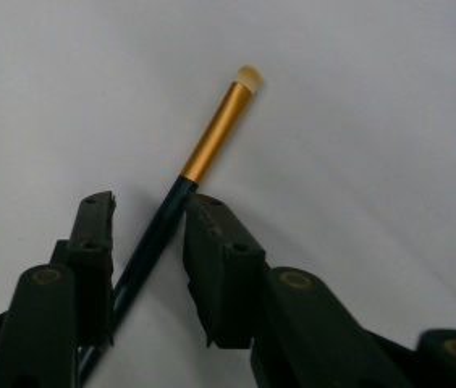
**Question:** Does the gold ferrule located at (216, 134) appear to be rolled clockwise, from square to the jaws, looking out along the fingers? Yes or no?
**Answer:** Yes

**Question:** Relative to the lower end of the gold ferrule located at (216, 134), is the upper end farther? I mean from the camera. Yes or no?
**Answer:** Yes

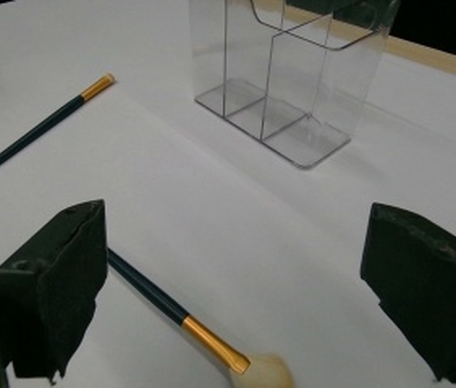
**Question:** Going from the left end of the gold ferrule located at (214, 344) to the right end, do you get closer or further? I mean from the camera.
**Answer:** Closer

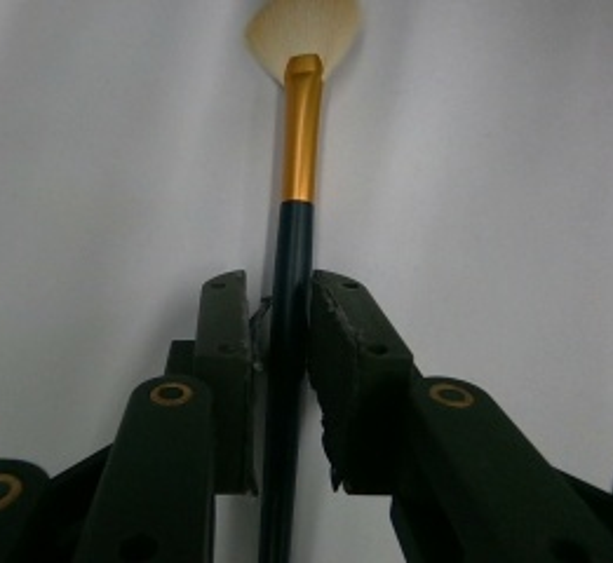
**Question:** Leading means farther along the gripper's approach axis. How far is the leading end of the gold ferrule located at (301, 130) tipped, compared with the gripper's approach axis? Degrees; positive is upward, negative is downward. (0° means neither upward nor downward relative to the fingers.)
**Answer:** 65

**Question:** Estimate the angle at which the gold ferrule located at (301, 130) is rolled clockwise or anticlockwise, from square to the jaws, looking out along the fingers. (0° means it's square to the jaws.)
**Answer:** Clockwise by 4 degrees

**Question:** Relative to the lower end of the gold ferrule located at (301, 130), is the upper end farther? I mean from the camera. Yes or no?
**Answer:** Yes

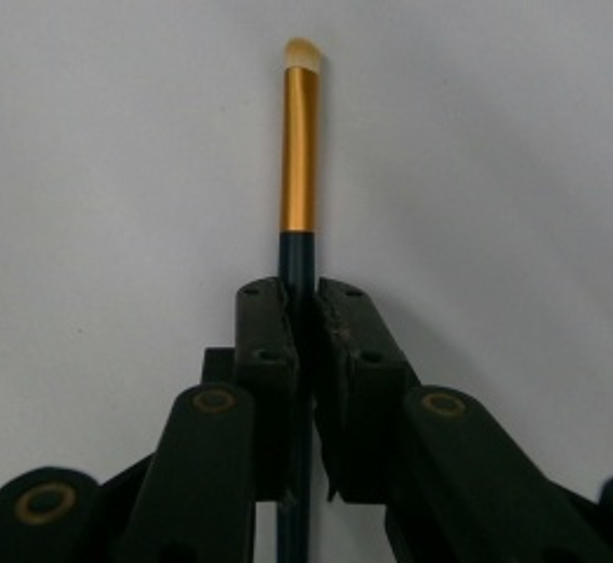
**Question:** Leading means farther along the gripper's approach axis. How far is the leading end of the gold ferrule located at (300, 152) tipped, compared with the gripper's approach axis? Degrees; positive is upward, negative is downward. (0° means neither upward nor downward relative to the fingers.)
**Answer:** 71

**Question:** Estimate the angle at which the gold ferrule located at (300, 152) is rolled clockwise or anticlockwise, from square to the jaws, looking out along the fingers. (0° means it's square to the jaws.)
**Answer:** Clockwise by 2 degrees

